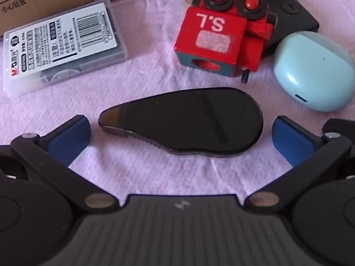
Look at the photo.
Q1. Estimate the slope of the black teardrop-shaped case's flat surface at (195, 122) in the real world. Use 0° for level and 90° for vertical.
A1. 0 deg

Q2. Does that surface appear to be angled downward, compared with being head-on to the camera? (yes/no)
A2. No

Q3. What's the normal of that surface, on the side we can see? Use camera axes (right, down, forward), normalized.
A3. [-0.02, -0.36, -0.93]

